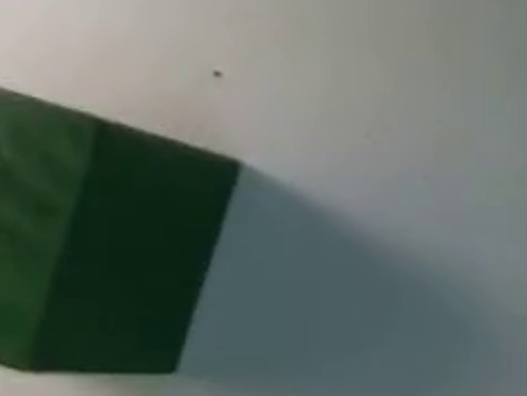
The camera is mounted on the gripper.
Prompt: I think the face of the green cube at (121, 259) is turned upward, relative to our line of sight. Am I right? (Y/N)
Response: N

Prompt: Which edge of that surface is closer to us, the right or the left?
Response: The left edge.

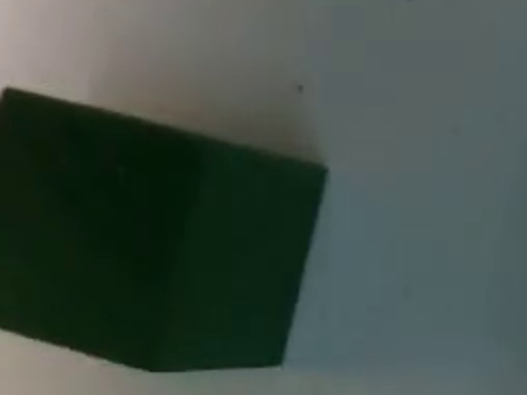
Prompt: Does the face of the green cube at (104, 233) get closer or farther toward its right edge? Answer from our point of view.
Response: Closer.

